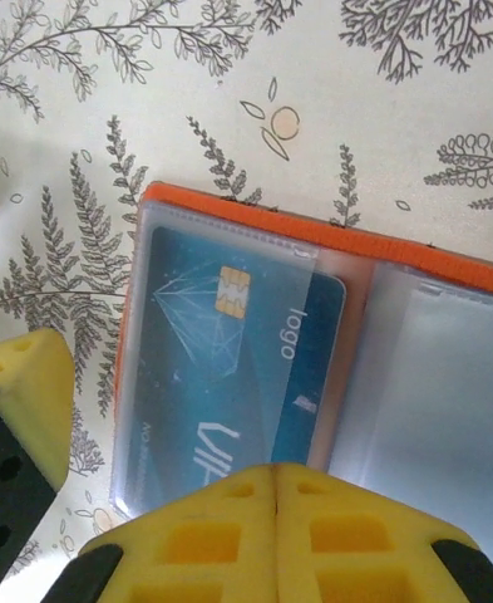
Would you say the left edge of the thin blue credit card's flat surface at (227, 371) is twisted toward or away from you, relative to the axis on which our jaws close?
Away.
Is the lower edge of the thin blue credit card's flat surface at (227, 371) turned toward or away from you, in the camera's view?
Away.
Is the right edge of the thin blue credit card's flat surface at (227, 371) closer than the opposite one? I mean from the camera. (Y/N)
Y
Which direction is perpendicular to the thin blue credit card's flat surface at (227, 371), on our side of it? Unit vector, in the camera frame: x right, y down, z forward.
[-0.56, 0.15, -0.82]
